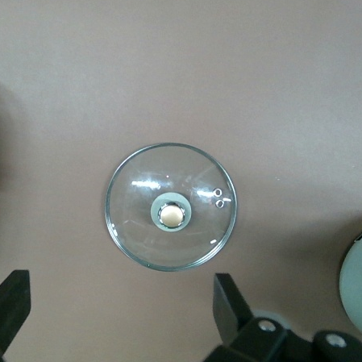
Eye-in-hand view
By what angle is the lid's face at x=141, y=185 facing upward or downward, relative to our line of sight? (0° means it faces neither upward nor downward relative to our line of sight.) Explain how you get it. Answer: Normal (right, down, forward): (0.07, 0.13, -0.99)
Result: 8° down
